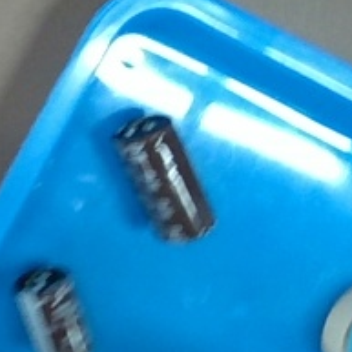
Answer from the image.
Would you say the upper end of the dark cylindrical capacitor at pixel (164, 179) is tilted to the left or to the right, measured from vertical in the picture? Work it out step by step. Ends: upper (134, 121); lower (195, 239)
Result: Left.
